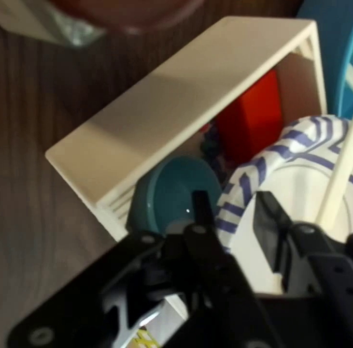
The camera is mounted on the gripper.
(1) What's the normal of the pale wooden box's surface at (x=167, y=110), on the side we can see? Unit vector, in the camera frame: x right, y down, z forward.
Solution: (-0.37, -0.68, -0.63)
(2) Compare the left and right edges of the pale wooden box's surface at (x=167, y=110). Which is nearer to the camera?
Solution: right
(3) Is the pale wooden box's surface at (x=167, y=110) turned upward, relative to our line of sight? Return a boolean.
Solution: true
